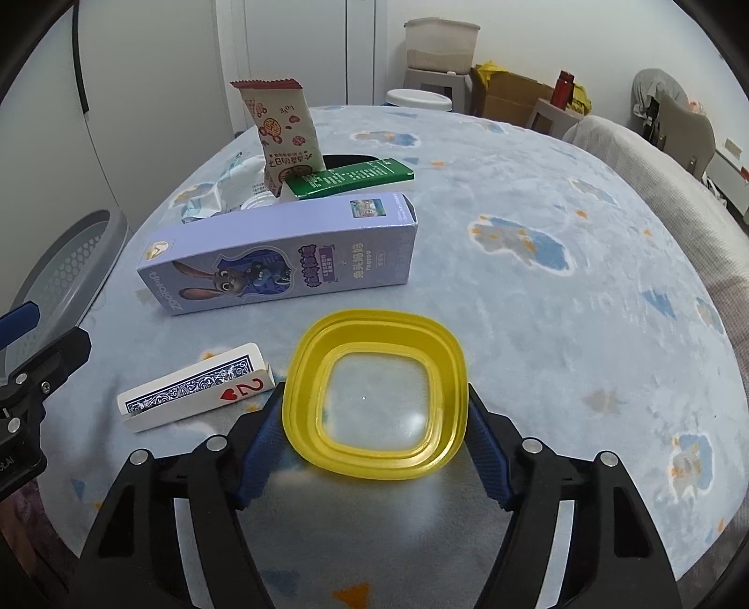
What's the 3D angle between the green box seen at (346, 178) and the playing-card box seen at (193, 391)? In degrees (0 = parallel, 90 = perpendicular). 3°.
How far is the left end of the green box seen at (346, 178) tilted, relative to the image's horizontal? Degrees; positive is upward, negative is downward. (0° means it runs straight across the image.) -12
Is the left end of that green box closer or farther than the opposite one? Closer.
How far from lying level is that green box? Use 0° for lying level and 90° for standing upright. 2°.
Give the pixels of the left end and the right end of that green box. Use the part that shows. (280, 195) and (413, 167)
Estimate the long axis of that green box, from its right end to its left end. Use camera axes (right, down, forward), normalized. (-0.87, 0.35, -0.34)
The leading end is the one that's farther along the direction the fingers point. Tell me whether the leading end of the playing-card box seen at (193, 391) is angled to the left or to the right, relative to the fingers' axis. To the right.
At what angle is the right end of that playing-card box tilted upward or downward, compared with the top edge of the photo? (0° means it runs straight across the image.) 20° upward.
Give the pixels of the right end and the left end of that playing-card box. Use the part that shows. (269, 363) and (120, 417)
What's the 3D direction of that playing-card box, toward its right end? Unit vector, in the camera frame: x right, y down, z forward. (0.90, -0.32, 0.30)
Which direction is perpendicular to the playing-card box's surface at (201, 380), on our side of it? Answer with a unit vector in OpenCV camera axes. (0.20, -0.34, -0.92)
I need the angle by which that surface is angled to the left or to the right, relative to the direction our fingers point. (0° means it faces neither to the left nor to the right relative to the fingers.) 13° to the right.
